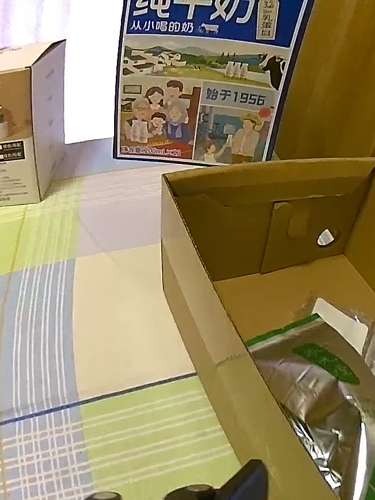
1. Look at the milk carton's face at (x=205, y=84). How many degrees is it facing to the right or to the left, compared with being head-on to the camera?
To the left by 11 degrees.
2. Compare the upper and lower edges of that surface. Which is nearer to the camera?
The upper edge.
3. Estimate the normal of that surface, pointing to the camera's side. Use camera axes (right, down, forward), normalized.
x=-0.17, y=0.63, z=-0.76
